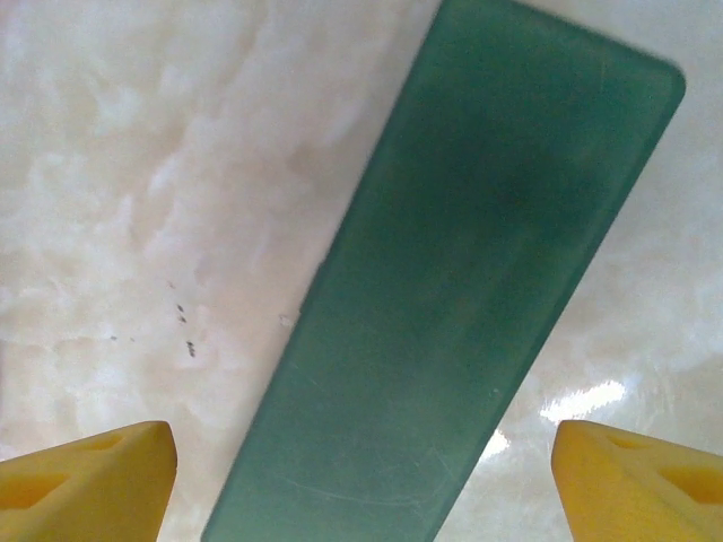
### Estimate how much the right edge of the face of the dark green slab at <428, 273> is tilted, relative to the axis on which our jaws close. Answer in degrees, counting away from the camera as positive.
-10

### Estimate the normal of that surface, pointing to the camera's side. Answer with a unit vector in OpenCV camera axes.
[-0.17, 0.11, -0.98]

